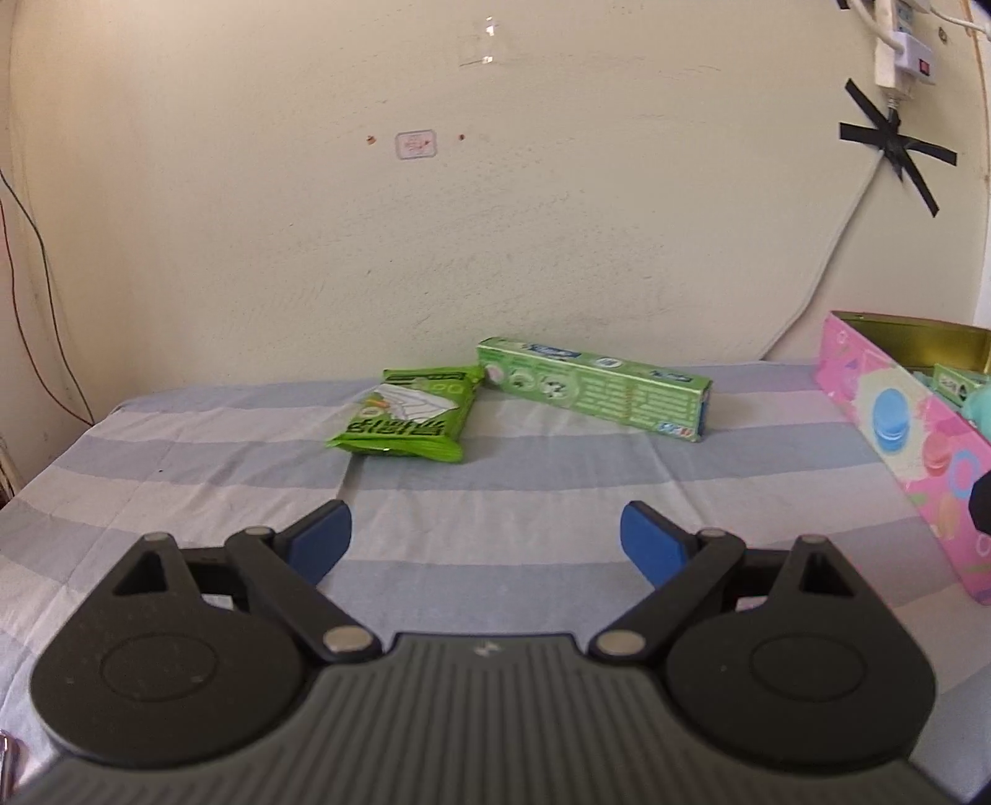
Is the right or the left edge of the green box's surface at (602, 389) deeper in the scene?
Left.
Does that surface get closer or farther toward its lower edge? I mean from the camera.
Farther.
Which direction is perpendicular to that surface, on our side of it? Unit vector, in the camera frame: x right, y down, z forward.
(-0.62, 0.36, -0.70)
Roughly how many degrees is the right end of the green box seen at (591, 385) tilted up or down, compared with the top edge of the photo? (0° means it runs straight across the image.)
Down by 13°.
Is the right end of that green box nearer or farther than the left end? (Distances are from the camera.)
Nearer.
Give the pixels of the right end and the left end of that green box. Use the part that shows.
(707, 414) and (475, 358)
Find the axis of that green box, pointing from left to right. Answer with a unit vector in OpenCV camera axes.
(0.79, 0.23, -0.57)
